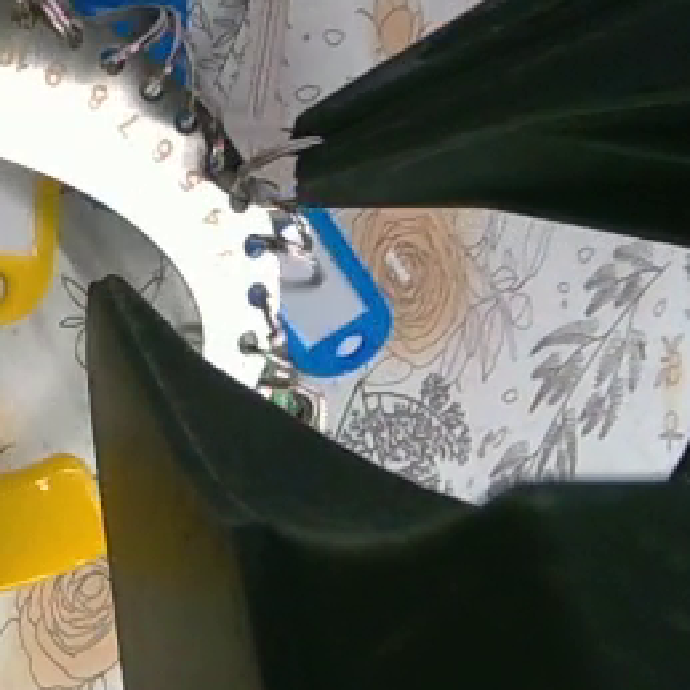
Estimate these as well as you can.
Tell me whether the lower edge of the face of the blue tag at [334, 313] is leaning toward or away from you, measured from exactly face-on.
Away.

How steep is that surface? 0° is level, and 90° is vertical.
24°.

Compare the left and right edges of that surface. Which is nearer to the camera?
Left.

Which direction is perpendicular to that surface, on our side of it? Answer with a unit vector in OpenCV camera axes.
(0.49, 0.34, -0.80)

